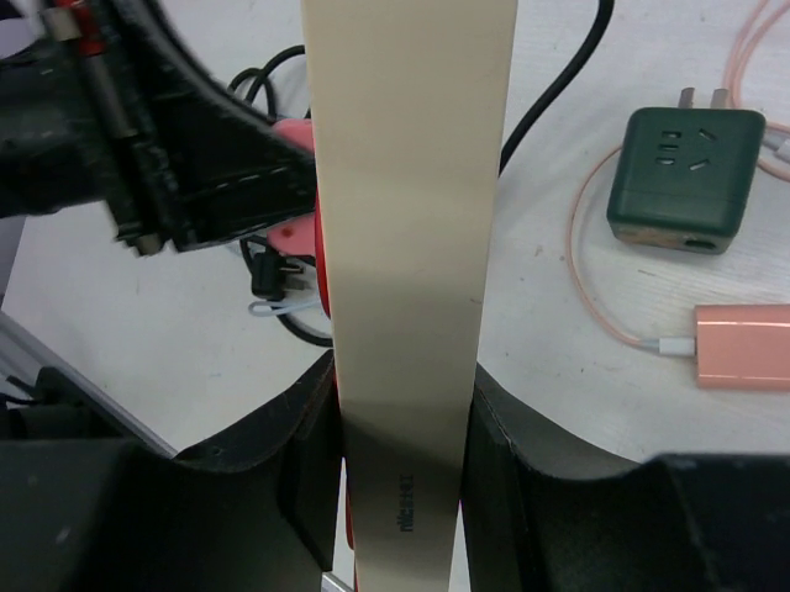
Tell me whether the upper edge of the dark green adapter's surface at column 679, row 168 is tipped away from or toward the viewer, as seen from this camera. Away from the viewer
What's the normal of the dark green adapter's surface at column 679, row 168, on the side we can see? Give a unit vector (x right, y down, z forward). (-0.53, -0.11, -0.84)
